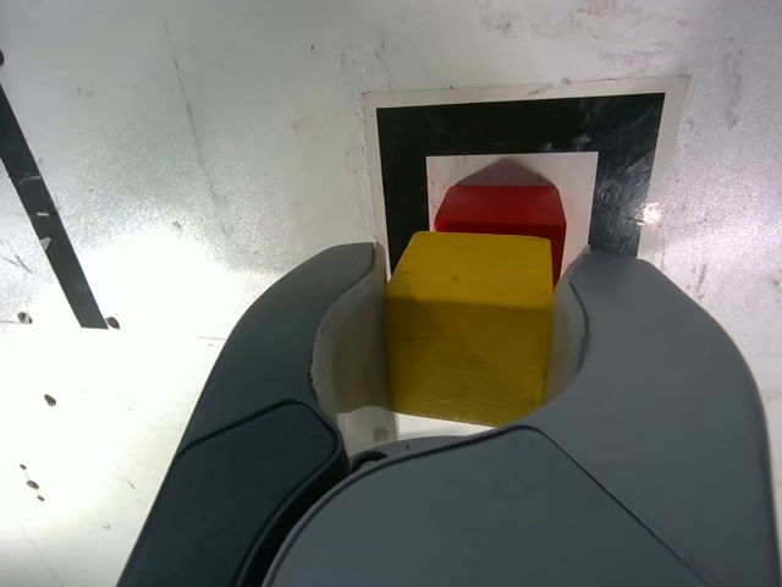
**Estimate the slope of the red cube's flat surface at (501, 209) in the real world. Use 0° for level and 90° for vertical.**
90 degrees

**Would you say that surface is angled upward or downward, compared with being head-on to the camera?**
Upward

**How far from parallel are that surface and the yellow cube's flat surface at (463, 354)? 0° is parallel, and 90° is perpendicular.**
83 degrees

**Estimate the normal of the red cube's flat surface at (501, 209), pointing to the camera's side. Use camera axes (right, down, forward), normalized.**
(-0.06, -0.88, -0.48)

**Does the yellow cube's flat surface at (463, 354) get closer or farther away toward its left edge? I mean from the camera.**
Farther away

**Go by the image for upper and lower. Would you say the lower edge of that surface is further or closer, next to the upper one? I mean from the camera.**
Further

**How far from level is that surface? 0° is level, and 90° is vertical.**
7 degrees

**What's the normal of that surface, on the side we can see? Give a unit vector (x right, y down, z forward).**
(-0.27, 0.37, -0.89)

